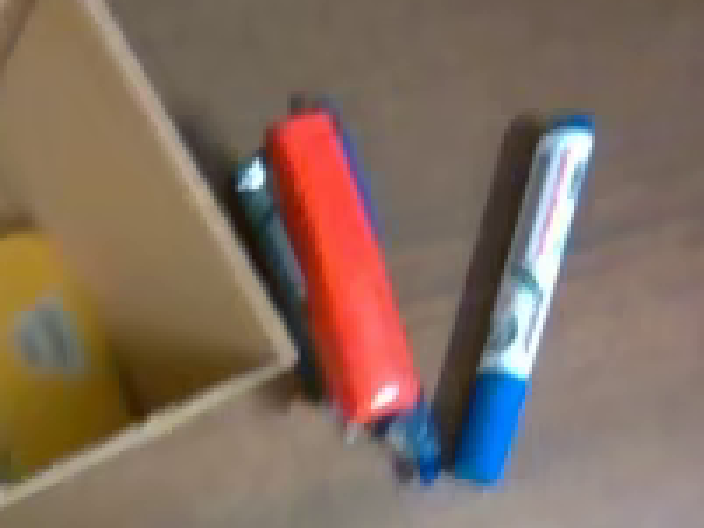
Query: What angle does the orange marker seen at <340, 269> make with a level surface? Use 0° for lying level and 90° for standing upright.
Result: 8 degrees.
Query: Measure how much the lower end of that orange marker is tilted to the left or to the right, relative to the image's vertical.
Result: 15 degrees right.
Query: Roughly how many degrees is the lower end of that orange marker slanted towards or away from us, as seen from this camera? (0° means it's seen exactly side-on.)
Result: 4 degrees towards.
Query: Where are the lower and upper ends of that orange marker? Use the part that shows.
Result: <382, 422> and <298, 114>
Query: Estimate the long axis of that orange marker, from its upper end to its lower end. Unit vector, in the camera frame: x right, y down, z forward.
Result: (0.27, 0.96, -0.06)
